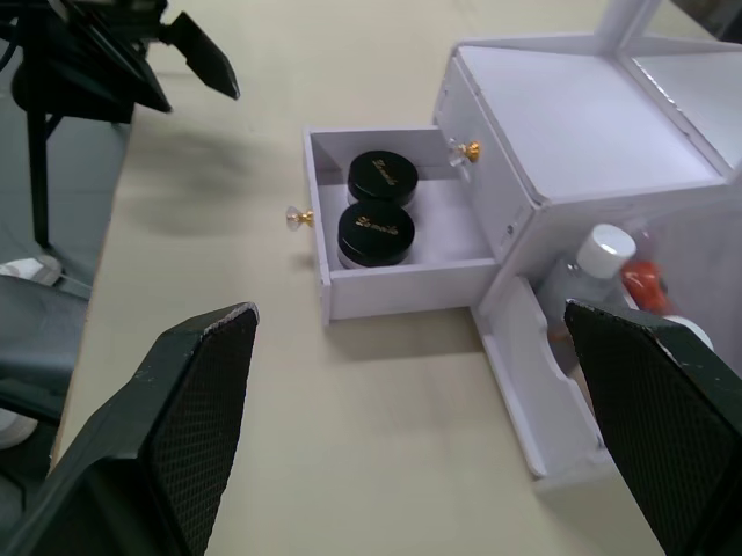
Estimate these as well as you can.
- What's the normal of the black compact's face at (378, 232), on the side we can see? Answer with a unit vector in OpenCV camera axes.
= [0.13, -0.53, -0.84]
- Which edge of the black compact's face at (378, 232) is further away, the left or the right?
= right
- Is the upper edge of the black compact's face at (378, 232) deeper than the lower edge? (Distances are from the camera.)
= yes
